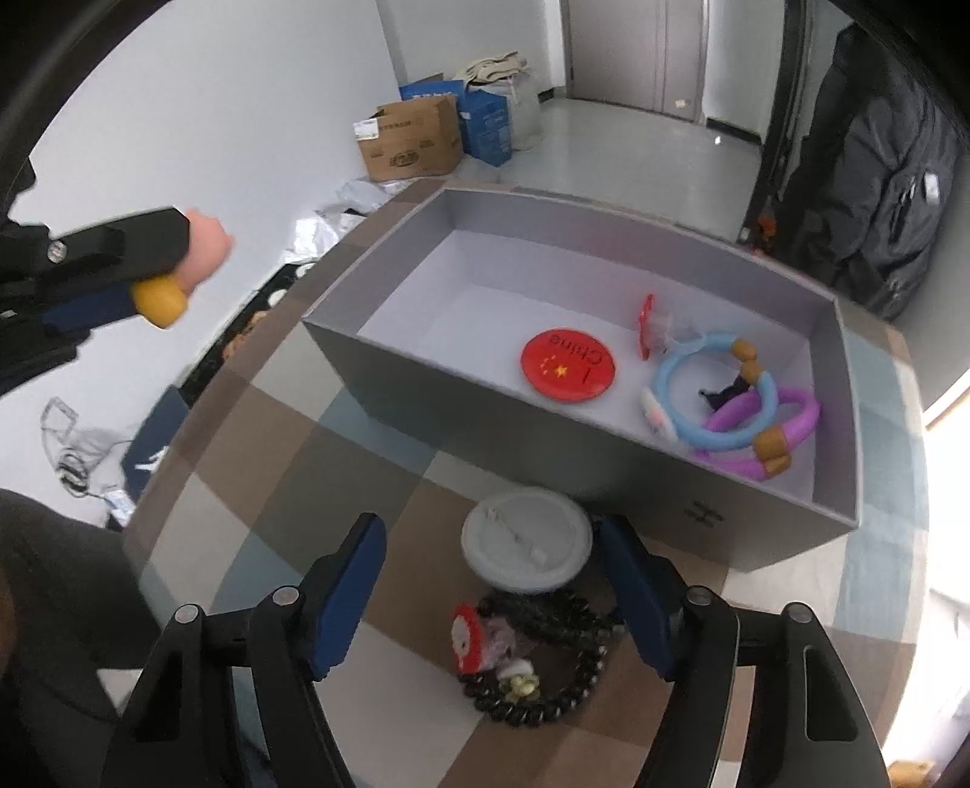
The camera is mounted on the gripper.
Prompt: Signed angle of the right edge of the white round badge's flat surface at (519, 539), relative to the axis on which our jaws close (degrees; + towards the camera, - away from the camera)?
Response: 7

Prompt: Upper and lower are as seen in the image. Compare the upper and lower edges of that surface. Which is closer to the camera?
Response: lower

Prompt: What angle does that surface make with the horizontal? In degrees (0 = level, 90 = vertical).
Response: 23 degrees

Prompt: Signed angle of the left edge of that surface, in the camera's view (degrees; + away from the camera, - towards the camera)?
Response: 5

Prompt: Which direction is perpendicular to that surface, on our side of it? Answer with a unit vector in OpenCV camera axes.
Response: (-0.13, -0.83, -0.54)

